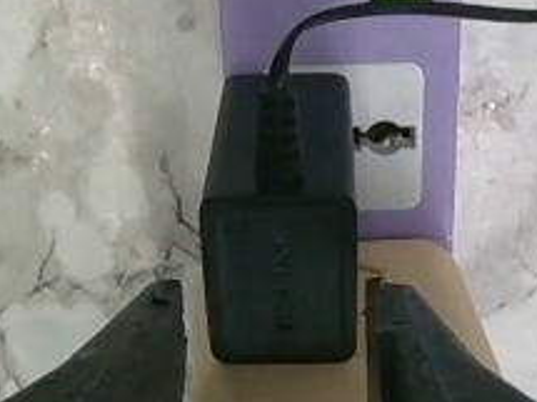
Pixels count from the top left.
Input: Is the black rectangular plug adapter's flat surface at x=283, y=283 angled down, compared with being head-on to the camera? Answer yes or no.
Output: Yes
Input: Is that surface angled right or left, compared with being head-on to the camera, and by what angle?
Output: Left by 1°
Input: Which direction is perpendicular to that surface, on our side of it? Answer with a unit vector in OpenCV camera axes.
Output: x=-0.03, y=0.52, z=-0.85
